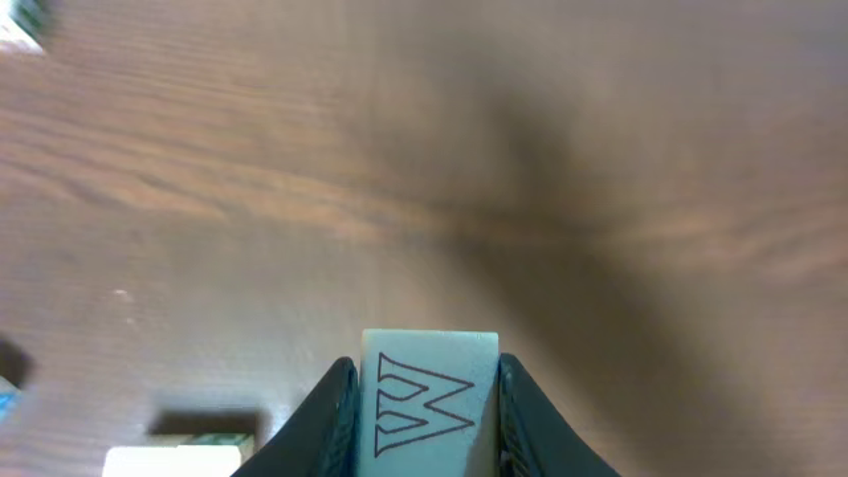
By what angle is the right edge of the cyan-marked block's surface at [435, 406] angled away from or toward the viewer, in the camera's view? 3° away
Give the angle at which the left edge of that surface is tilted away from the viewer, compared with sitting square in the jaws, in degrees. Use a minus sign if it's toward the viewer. -2
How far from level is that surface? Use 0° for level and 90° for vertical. 9°
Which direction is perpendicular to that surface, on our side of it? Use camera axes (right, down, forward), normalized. x=0.03, y=-0.37, z=-0.93
